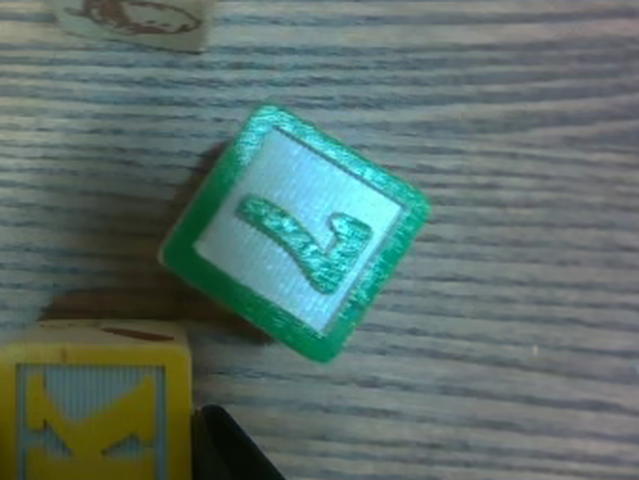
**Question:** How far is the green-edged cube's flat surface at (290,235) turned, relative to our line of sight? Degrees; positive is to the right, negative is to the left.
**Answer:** 10

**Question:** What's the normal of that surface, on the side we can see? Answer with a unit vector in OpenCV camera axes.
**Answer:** x=0.21, y=0.00, z=-0.98

